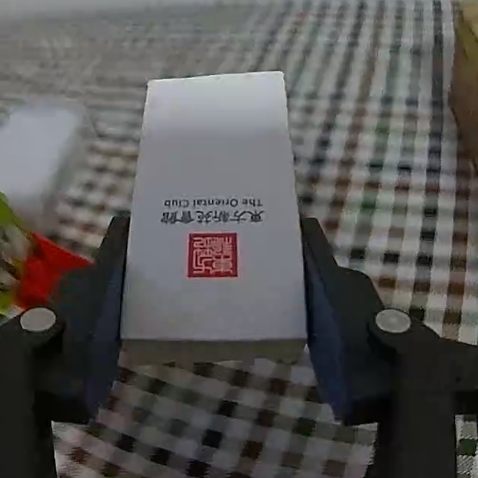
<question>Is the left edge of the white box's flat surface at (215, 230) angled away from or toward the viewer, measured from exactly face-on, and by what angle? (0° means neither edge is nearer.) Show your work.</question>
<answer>Normal (right, down, forward): x=-0.04, y=-0.36, z=-0.93
Result: away from the viewer by 5°</answer>
